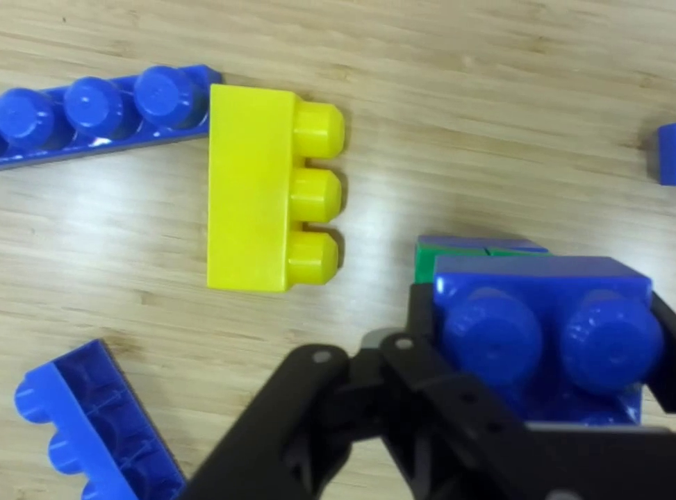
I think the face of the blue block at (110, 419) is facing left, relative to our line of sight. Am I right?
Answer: No
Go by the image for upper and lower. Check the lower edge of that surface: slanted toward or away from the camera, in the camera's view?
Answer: Toward the camera
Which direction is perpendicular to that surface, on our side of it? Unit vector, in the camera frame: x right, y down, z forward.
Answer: (0.85, -0.40, -0.35)
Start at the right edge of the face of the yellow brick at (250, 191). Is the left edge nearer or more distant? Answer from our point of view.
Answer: More distant
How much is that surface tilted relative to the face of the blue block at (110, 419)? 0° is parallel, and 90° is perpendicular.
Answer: 81°
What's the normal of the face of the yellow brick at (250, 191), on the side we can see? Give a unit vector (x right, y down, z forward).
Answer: (-0.15, 0.16, -0.98)
